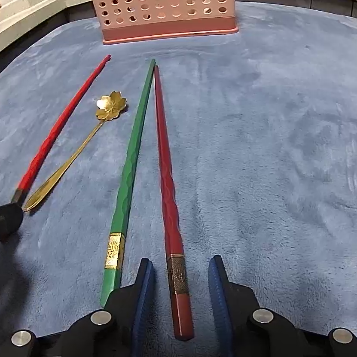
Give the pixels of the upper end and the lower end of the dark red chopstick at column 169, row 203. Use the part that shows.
column 156, row 65 and column 185, row 340

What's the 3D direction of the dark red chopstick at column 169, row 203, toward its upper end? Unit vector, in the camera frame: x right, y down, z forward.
(-0.11, -0.76, 0.64)

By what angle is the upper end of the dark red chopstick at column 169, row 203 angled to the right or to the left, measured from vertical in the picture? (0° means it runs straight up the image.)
6 deg to the left

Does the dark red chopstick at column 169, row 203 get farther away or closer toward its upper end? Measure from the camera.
Farther away

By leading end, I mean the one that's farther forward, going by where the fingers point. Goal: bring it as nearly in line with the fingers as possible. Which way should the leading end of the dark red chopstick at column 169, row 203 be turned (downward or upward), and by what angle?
Turn it 40 deg downward

